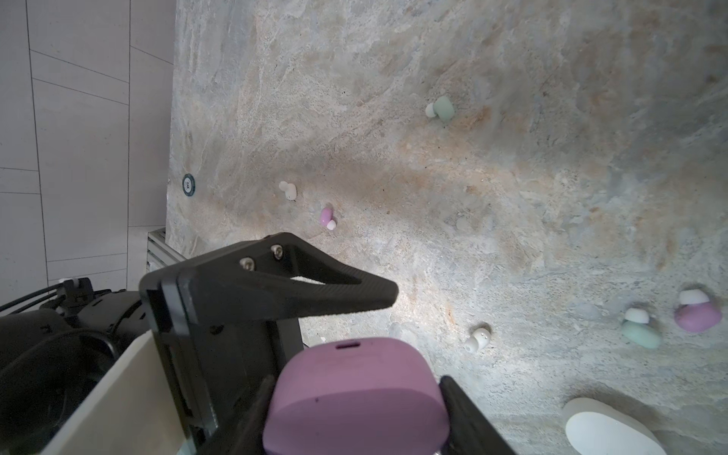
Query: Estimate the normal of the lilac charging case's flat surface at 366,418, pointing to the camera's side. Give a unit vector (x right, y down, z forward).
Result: x=0.05, y=0.21, z=-0.98
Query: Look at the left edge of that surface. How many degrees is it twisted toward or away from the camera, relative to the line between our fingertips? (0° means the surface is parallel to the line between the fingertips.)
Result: Away from the camera by 1°
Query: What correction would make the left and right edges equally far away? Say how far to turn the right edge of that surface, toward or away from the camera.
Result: Turn it toward the camera by 4°
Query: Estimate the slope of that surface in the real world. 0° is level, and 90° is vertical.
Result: 32°
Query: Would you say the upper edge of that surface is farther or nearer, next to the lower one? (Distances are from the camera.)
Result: Nearer
